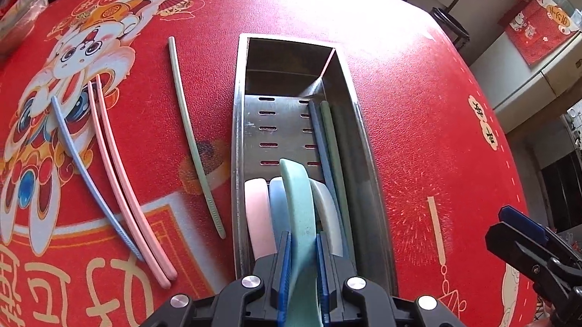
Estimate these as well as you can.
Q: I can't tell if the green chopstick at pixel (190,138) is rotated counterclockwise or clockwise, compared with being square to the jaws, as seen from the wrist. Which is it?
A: CCW
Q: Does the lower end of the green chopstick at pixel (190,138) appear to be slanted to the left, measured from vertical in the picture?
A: No
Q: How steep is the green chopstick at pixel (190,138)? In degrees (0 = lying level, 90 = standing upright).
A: 1°
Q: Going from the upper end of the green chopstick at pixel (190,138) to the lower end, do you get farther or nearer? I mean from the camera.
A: Nearer
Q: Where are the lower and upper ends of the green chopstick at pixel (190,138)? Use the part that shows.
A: (224,238) and (170,36)
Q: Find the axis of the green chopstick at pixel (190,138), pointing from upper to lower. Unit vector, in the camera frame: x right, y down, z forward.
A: x=0.41, y=0.87, z=-0.29
